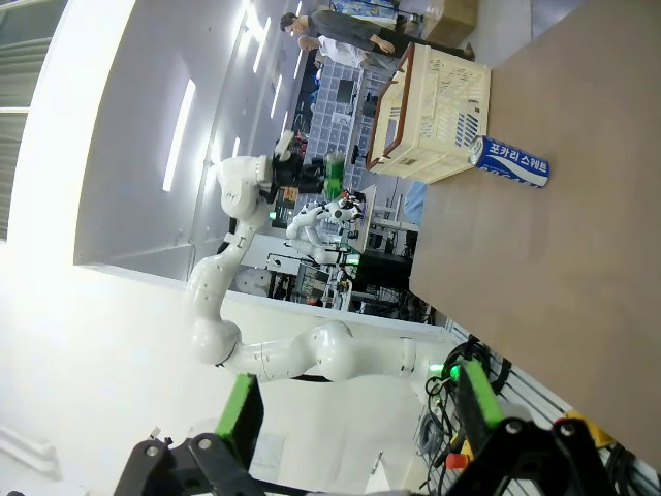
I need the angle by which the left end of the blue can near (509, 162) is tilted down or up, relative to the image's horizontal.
19° up.
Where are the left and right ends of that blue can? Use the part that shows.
(468, 148) and (548, 177)
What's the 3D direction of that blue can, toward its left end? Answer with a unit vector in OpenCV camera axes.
(-0.97, -0.22, -0.04)
